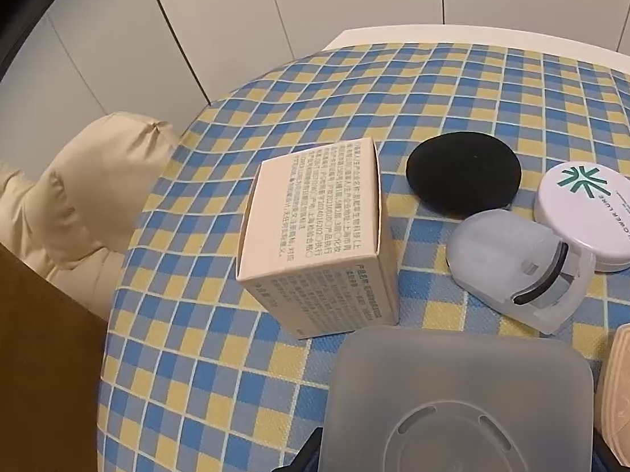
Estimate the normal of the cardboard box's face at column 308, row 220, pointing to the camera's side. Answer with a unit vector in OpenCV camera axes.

x=-0.32, y=-0.55, z=-0.77

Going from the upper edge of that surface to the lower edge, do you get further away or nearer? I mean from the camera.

nearer

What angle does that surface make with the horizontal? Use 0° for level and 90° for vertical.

3 degrees

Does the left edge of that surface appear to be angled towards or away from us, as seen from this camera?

away

